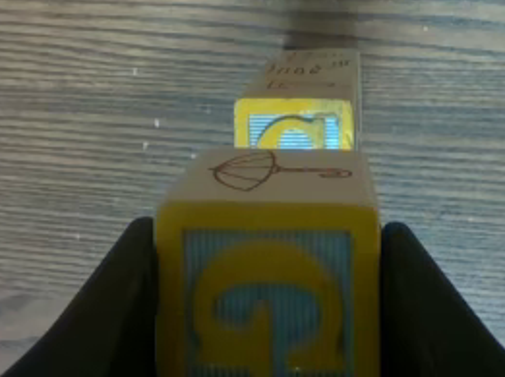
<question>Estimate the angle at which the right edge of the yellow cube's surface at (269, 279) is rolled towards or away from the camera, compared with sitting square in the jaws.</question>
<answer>towards the camera by 4°</answer>
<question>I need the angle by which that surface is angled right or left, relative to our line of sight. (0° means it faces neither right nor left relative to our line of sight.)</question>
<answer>left by 7°</answer>
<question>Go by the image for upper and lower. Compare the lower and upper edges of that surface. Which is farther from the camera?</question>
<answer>the lower edge</answer>
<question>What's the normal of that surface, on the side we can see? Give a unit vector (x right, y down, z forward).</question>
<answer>[-0.14, 0.14, -0.98]</answer>
